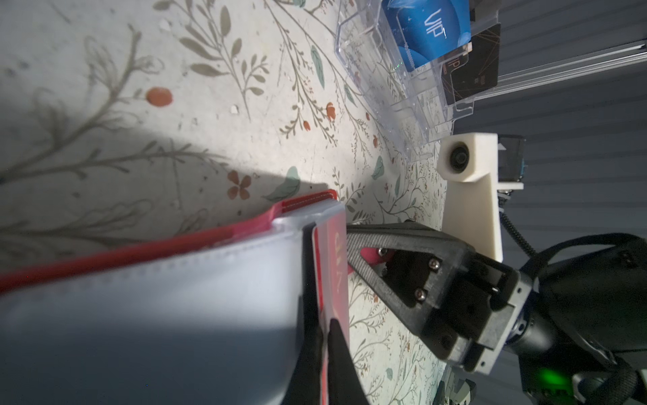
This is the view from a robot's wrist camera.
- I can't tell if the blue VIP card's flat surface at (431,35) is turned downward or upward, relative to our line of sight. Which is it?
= Downward.
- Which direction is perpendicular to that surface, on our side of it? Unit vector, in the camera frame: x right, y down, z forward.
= [0.02, 0.95, -0.33]
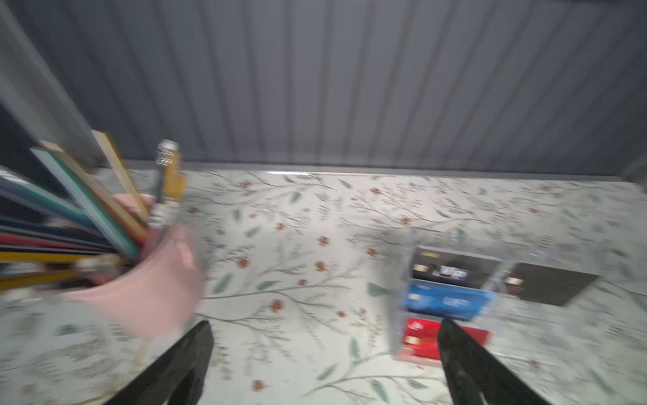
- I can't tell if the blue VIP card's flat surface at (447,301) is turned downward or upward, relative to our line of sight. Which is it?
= Downward.
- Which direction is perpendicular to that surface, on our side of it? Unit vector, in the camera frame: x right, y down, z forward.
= [-0.08, 0.53, -0.84]
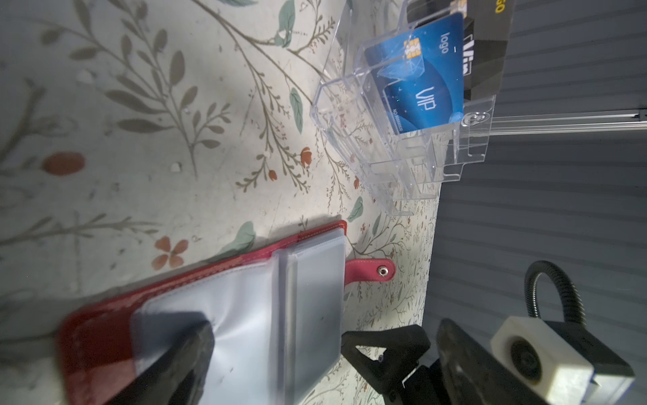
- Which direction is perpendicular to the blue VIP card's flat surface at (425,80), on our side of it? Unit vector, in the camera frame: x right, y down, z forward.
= [-0.11, 0.93, -0.35]
